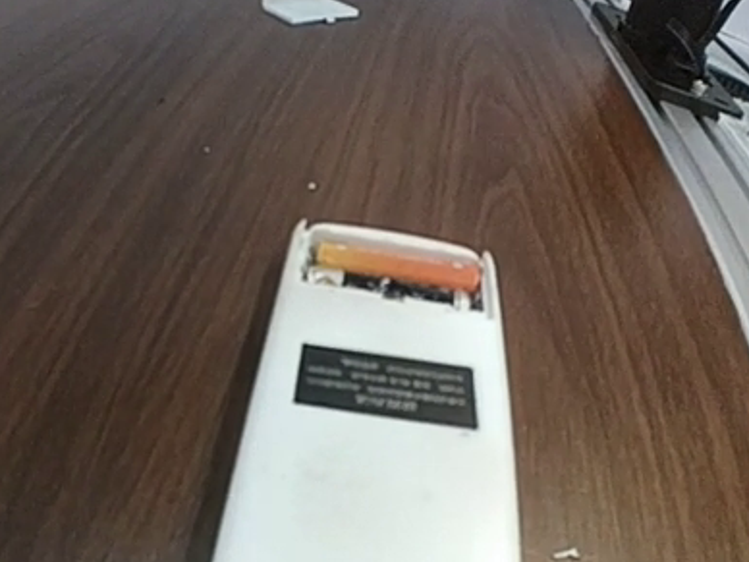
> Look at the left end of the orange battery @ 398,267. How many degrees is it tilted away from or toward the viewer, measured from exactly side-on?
Toward by 5 deg
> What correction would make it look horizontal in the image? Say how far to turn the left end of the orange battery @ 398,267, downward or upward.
Turn it down by 9 deg
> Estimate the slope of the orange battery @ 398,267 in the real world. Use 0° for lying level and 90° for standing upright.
1 deg
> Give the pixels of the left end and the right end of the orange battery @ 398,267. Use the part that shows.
316,254 and 481,281
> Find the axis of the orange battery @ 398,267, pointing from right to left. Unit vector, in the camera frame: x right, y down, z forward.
[-0.99, -0.16, -0.04]
